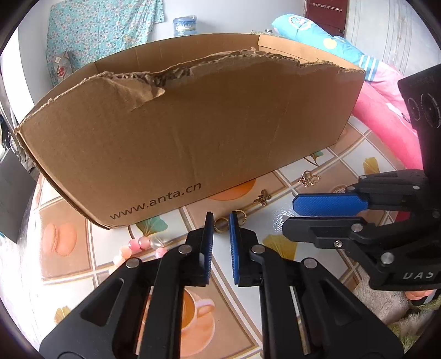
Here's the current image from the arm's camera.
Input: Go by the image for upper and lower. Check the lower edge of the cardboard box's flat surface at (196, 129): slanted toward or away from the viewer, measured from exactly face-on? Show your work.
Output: Normal (right, down, forward): (0.42, 0.74, -0.53)
Result: away from the viewer
